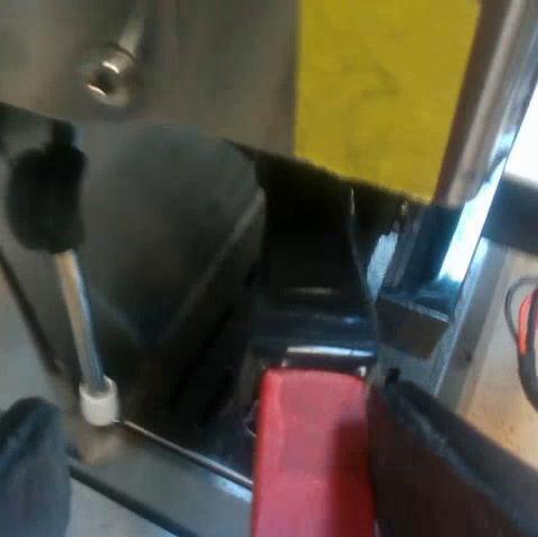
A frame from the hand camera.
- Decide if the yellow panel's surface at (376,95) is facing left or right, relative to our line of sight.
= left
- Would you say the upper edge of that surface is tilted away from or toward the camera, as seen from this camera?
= toward
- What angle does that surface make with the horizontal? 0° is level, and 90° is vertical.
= 85°
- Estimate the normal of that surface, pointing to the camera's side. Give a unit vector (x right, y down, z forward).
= [-0.43, 0.64, -0.64]
